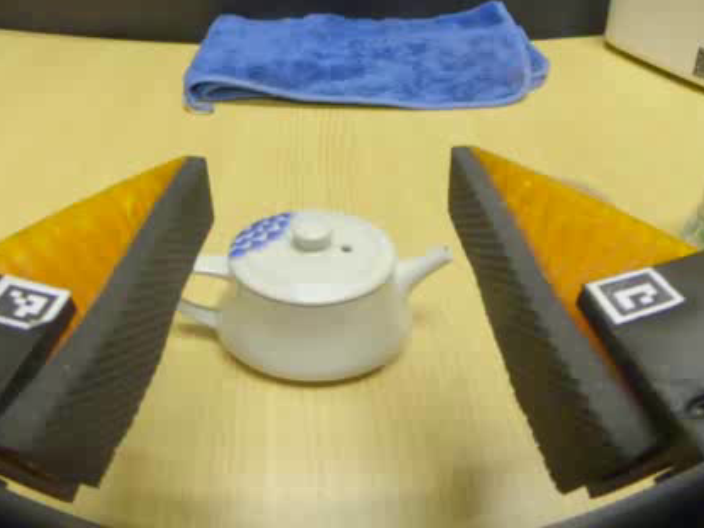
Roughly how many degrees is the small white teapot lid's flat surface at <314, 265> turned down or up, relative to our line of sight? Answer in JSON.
{"direction": "up", "degrees": 28}
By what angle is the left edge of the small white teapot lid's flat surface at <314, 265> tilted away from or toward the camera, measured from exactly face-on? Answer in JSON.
{"direction": "toward", "degrees": 1}
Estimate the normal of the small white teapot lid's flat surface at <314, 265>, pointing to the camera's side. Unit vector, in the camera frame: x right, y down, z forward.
x=0.06, y=-0.47, z=-0.88
